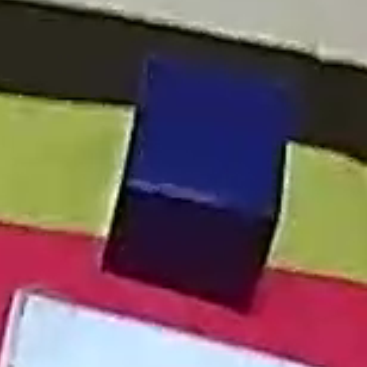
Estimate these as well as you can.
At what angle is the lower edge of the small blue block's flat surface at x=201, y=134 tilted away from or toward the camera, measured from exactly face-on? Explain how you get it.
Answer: Normal (right, down, forward): [0.19, -0.75, -0.64]
Result: 52° toward
